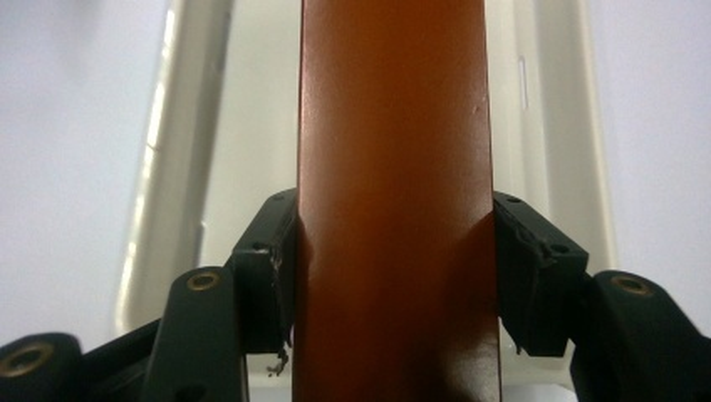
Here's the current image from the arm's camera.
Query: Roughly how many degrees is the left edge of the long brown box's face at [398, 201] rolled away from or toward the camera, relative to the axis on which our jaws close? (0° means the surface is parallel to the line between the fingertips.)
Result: 0°.
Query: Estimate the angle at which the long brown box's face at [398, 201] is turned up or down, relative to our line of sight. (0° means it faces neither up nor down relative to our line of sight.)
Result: 6° up.
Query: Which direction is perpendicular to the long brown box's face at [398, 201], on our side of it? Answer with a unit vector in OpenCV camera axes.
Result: (0.01, -0.11, -0.99)
